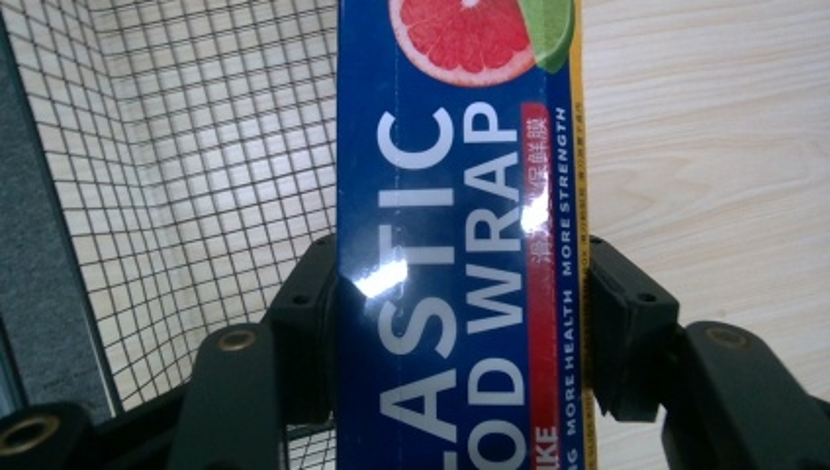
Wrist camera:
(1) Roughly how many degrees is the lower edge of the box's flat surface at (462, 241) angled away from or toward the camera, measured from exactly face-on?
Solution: Toward by 3°.
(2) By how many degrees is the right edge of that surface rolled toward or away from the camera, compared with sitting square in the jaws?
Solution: Toward by 2°.
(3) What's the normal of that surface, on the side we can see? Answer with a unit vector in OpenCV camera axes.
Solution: x=-0.04, y=-0.06, z=-1.00
